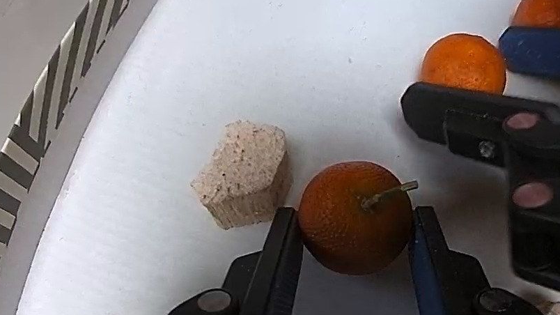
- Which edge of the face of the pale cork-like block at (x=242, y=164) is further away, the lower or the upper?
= The upper edge.
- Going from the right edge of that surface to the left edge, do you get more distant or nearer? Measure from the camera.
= More distant.
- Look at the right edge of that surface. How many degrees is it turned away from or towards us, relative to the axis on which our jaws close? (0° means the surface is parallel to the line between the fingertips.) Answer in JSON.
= {"direction": "towards", "degrees": 9}
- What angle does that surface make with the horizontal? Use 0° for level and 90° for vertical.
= 16 degrees.
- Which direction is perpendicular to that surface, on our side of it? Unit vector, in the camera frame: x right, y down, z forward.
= x=-0.28, y=-0.54, z=-0.79
